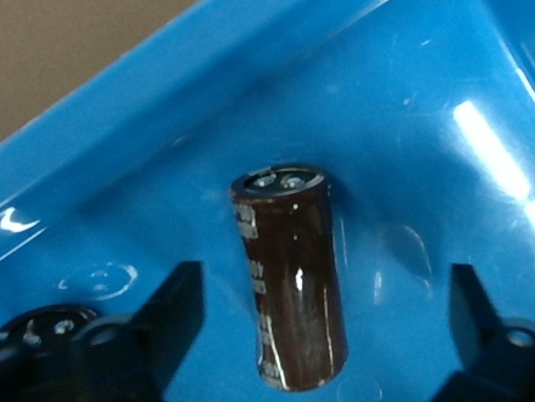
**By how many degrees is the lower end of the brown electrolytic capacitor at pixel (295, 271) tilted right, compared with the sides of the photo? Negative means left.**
4

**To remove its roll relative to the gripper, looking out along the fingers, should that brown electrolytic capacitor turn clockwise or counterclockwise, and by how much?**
turn it 2° clockwise

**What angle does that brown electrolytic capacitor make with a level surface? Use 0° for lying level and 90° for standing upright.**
1°

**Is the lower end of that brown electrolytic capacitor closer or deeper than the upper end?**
deeper

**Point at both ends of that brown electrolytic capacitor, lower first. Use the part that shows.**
(304, 391) and (287, 166)

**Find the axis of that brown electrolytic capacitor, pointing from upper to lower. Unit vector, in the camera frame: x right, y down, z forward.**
x=0.09, y=0.94, z=0.33

